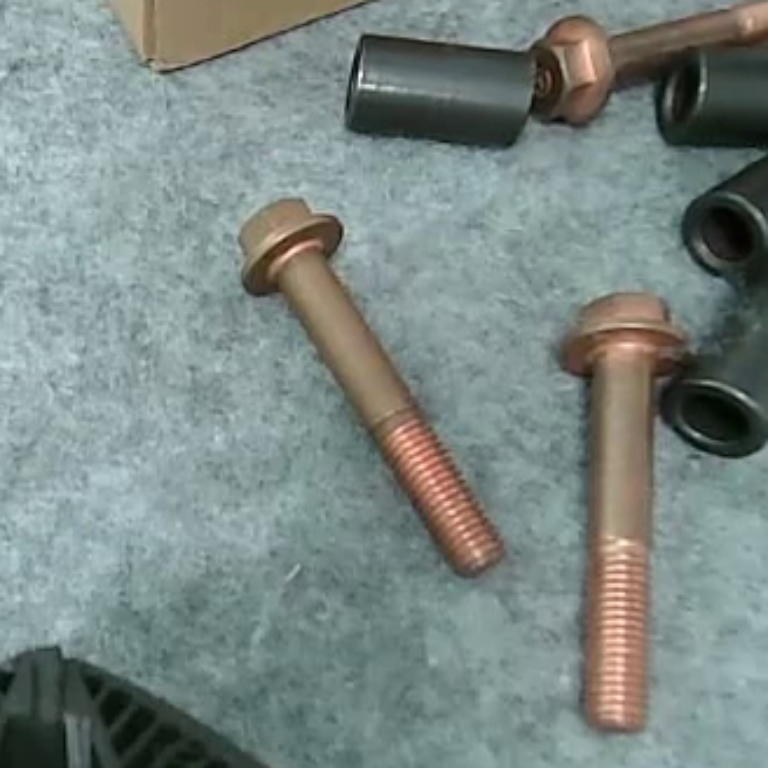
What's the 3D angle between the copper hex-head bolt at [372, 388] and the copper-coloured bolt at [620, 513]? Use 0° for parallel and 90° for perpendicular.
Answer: 35 deg
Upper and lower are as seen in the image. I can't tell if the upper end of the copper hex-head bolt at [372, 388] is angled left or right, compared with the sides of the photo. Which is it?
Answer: left
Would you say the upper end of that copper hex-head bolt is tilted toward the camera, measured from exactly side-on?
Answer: nope
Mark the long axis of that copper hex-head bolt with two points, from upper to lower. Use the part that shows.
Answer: [262, 209] and [485, 570]
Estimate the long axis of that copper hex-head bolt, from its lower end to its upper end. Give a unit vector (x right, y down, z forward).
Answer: [-0.50, -0.82, 0.28]
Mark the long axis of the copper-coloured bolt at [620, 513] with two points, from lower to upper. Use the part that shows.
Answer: [617, 732] and [623, 295]
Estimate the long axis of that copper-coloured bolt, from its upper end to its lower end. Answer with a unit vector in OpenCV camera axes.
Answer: [-0.07, 0.89, -0.44]
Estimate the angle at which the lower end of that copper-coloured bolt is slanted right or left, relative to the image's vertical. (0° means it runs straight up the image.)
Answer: left by 1 deg
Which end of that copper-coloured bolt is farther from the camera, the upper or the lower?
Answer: the upper end
